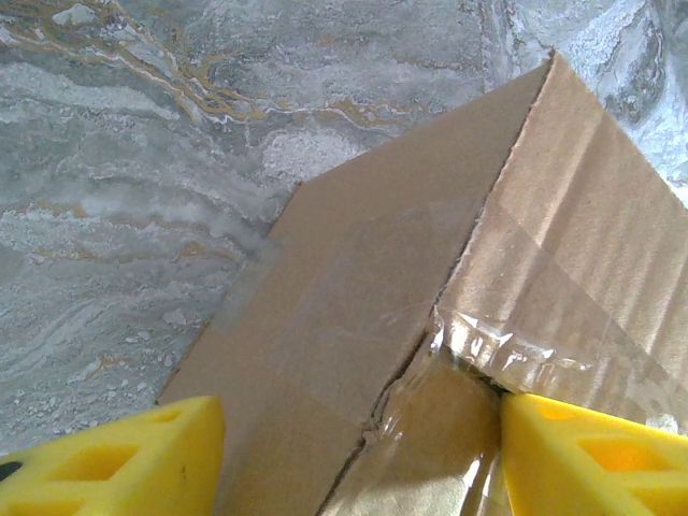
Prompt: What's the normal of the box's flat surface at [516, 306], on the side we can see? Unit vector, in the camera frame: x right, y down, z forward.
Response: (0.42, 0.01, -0.91)

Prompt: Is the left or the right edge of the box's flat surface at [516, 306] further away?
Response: The right edge.

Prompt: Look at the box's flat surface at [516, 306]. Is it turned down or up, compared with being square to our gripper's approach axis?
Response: Up.

